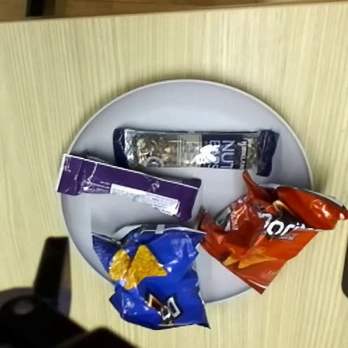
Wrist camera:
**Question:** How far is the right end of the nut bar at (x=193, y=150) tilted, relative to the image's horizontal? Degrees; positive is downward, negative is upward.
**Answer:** 2

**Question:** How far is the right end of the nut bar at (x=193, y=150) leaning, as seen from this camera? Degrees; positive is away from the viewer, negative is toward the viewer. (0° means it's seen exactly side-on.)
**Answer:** 3

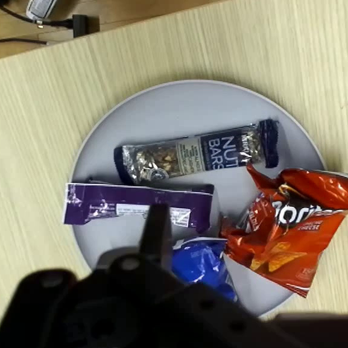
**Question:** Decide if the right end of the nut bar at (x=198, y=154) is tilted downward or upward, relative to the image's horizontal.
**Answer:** up

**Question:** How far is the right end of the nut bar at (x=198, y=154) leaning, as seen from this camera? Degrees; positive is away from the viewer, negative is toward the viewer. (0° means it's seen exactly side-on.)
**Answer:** -6

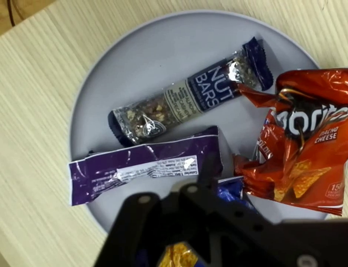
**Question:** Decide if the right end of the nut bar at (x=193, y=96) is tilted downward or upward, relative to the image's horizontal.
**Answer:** up

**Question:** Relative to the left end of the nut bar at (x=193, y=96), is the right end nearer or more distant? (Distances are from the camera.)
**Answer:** nearer

